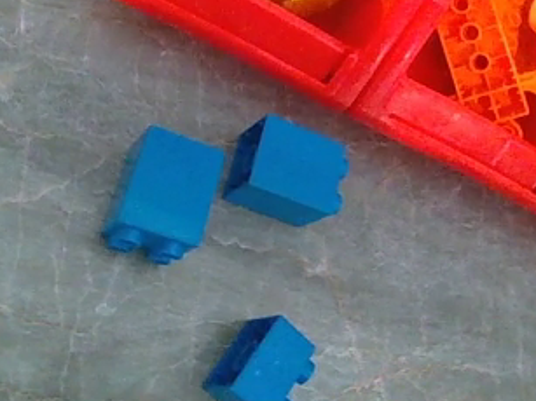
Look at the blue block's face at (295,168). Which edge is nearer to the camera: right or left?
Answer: The left edge
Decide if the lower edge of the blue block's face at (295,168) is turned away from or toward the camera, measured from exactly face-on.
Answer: Toward the camera
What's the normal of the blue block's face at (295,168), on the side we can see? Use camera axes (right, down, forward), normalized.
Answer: x=0.40, y=-0.19, z=-0.90
